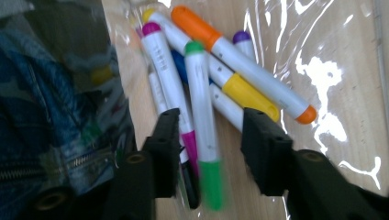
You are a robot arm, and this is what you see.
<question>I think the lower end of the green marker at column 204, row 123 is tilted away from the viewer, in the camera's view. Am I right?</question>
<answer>Yep.</answer>
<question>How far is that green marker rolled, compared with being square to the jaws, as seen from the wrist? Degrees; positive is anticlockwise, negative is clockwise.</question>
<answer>8</answer>
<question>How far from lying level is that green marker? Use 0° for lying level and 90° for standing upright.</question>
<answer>0°.</answer>
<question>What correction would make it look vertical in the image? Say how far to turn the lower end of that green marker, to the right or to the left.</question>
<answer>Turn it left by 7°.</answer>
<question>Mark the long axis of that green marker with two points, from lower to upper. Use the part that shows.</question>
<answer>column 215, row 210 and column 194, row 41</answer>
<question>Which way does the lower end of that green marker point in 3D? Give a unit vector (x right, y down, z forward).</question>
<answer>x=0.12, y=0.98, z=0.13</answer>
